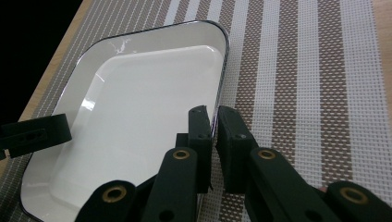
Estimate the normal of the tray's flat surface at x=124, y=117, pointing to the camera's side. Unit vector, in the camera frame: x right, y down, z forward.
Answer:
(-0.41, -0.39, -0.83)
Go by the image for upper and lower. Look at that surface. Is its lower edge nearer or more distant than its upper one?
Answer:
Nearer.
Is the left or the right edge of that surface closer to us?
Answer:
Right.
